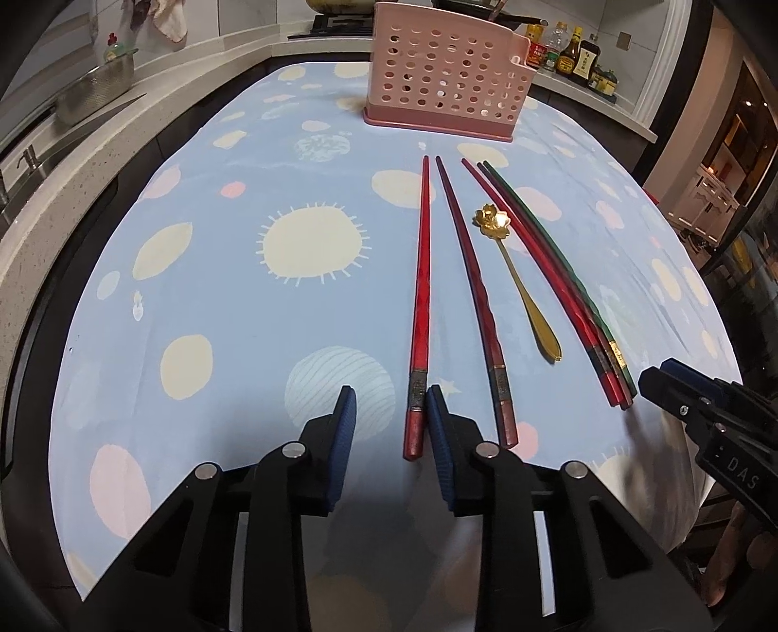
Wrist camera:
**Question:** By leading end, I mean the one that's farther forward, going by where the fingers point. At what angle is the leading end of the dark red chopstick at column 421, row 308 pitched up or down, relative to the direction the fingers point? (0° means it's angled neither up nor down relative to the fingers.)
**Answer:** Up by 42 deg.

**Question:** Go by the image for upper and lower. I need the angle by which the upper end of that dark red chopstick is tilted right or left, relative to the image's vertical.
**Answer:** Right by 3 deg.

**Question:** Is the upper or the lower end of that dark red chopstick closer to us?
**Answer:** Lower.

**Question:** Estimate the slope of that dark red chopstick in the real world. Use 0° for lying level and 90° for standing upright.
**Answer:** 1 deg.

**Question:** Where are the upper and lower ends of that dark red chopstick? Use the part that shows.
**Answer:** column 425, row 155 and column 412, row 460

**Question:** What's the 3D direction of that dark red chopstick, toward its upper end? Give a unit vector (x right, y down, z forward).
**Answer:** x=0.10, y=-0.84, z=0.54

